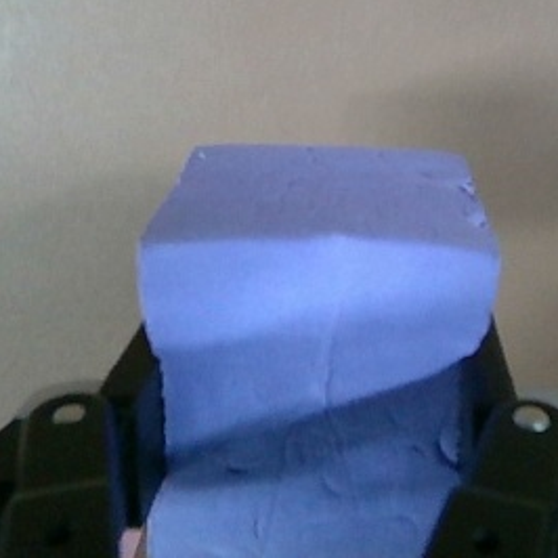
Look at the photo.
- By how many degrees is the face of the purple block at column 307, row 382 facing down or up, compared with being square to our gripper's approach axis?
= down by 4 degrees
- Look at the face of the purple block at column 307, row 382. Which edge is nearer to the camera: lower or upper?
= upper
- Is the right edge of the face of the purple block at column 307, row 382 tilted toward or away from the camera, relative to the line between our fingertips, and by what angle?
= away by 4 degrees
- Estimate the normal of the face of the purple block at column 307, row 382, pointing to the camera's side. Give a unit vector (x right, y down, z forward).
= [-0.04, 0.40, -0.92]
